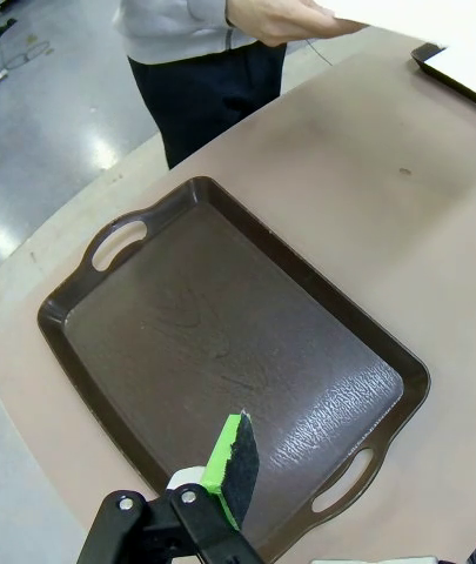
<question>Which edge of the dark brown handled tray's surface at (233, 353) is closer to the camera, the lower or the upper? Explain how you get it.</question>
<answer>Normal (right, down, forward): (-0.15, -0.43, -0.89)
Result: lower</answer>
